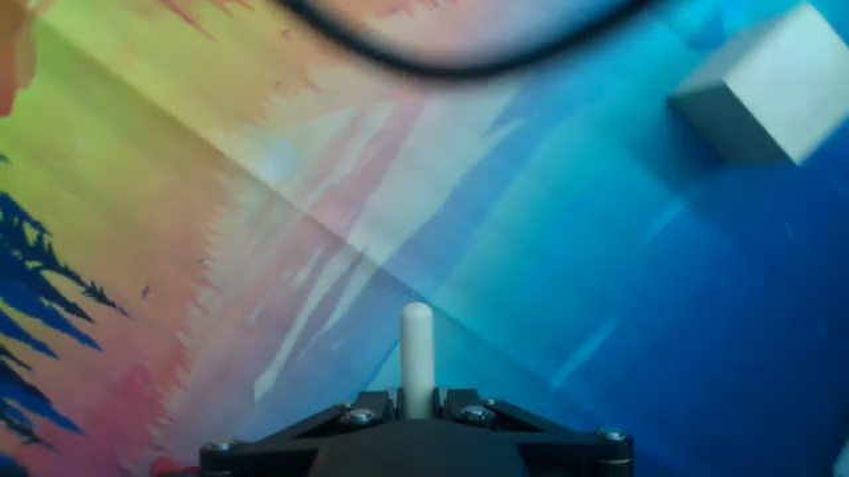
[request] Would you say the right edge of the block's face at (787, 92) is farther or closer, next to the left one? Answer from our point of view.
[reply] Farther.
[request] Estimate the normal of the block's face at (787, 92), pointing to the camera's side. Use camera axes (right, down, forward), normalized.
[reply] (0.07, 0.10, -0.99)
